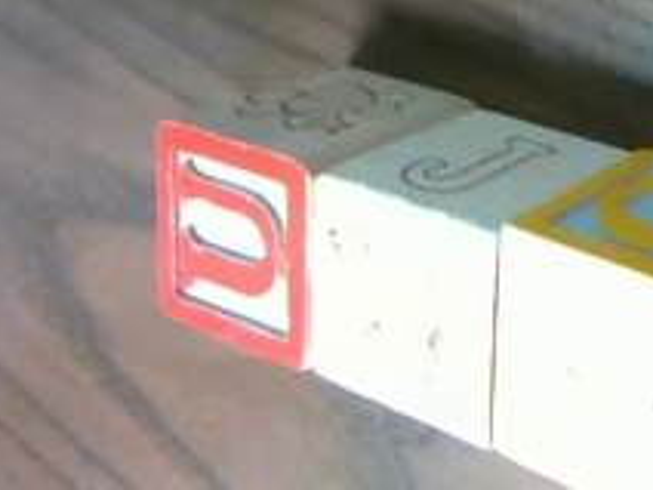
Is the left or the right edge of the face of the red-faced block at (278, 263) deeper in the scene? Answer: Left
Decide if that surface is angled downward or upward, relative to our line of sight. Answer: Down
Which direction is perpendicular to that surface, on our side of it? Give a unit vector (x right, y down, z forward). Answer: (-0.76, 0.32, -0.57)
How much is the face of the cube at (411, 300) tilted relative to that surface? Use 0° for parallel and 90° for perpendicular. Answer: 2 degrees
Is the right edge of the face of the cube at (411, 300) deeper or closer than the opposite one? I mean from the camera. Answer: Closer
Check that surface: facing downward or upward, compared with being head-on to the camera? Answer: Down
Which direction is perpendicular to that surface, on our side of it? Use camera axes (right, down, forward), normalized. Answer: (-0.75, 0.29, -0.59)
